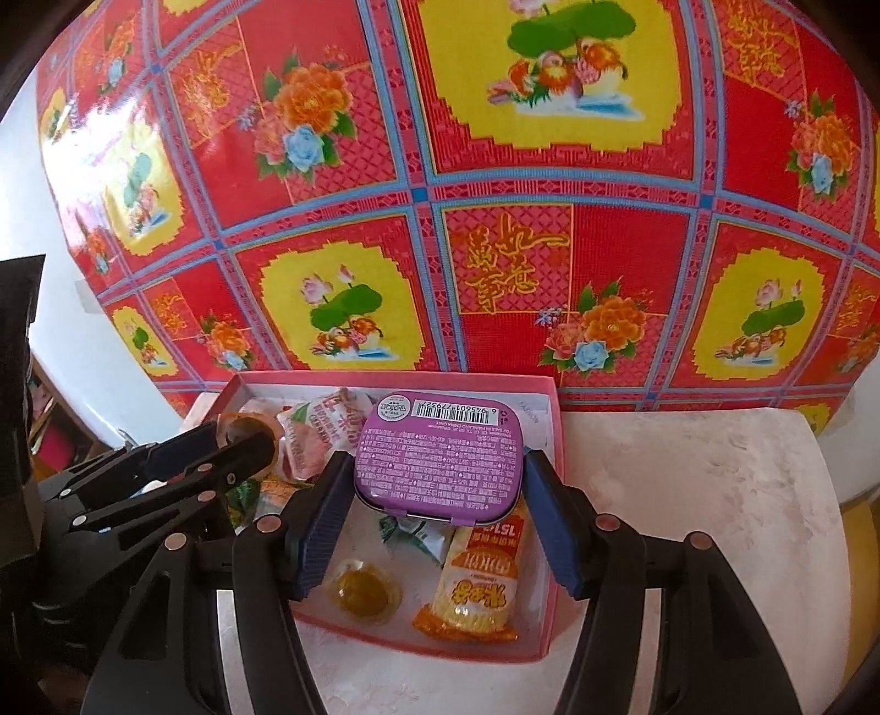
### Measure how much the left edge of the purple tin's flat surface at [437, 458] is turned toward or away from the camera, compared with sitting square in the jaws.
3 degrees away

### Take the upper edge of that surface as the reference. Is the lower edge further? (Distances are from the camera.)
Nope

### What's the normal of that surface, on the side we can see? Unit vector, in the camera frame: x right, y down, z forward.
(-0.05, -0.65, -0.76)

